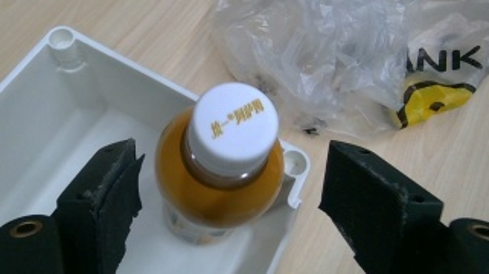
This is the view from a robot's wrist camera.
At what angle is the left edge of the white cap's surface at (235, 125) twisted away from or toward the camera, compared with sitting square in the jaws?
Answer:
5° toward.
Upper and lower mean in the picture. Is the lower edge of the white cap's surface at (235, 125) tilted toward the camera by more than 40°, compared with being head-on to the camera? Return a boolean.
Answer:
False
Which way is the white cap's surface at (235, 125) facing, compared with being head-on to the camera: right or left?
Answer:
Right.
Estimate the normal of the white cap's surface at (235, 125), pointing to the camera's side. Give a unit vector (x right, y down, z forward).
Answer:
[0.20, -0.34, -0.92]
